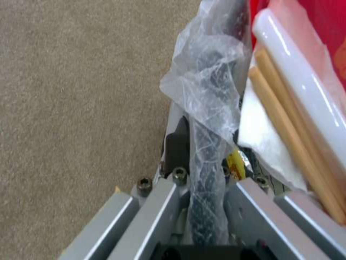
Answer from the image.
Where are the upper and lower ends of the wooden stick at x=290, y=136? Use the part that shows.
x=250, y=68 and x=341, y=224
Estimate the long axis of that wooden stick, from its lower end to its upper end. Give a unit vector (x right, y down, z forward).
(-0.62, -0.79, 0.00)
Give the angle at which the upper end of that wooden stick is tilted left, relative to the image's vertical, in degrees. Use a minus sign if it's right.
30
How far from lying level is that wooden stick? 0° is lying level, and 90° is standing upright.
2°
